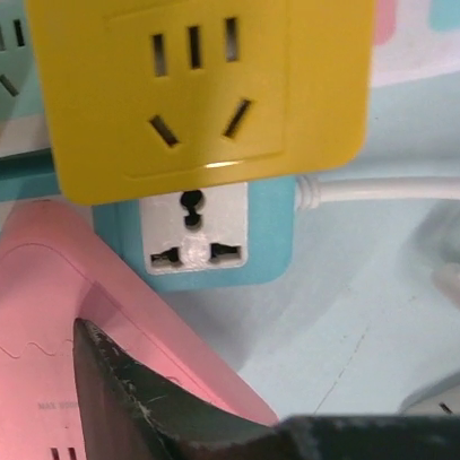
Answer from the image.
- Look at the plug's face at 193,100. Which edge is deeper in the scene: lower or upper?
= Lower
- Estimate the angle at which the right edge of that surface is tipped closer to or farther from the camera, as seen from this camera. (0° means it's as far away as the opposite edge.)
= Farther by 9 deg
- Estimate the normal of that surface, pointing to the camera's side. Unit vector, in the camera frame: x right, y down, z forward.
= [0.20, 0.39, -0.90]
